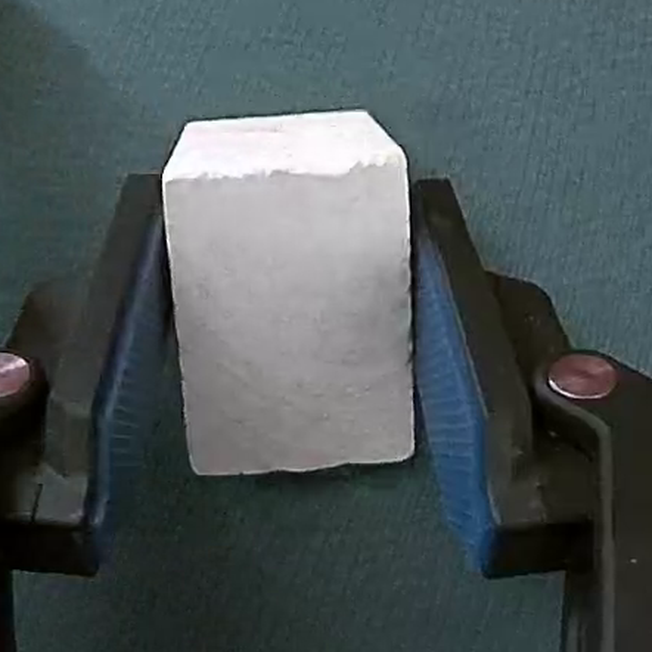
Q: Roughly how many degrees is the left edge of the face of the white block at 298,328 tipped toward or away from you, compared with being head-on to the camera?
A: 2 degrees toward
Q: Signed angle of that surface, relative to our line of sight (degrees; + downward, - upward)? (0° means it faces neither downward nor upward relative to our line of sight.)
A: 28
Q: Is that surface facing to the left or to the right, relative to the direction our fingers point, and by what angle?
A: 1 degree right
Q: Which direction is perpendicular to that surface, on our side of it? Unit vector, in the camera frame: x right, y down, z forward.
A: (0.06, 0.47, -0.88)
